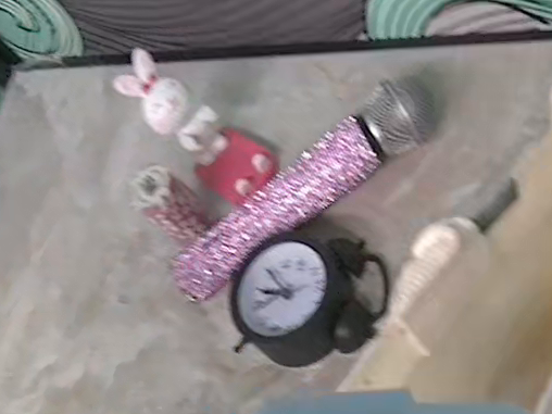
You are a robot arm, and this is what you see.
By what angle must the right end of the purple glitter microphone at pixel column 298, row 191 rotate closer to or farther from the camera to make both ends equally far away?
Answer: Turn it 6 degrees farther from the camera.
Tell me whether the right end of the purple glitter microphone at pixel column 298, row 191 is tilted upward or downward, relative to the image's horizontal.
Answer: Upward.
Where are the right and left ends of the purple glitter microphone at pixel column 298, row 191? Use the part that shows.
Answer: column 423, row 93 and column 177, row 285
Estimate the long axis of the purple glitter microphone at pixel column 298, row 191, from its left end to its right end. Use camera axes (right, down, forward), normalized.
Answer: (0.81, -0.58, -0.13)
